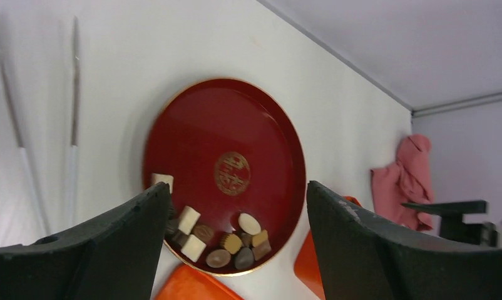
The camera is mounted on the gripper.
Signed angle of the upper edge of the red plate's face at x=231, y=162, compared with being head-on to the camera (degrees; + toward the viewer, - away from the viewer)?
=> -6
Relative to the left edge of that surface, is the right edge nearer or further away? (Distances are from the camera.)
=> Further away.
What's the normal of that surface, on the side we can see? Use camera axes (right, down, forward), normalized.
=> [0.62, -0.12, -0.77]
